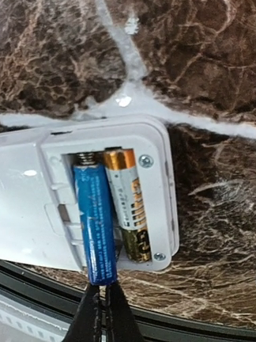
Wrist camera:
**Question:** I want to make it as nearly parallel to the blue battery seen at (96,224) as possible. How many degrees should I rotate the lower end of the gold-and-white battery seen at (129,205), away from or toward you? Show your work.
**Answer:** Ends: lower (141,262); upper (116,148)
Axis, upper to lower (right, down, forward): [0.18, 0.86, 0.47]
Other ends: lower (104,285); upper (89,164)
Other axis, upper to lower: [0.08, 0.95, 0.29]
Result: turn it 11° toward me

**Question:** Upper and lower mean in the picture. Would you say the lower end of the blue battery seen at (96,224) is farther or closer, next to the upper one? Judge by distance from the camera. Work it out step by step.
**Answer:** Ends: lower (104,285); upper (89,164)
Axis, upper to lower (right, down, forward): [0.08, 0.95, 0.29]
Result: farther

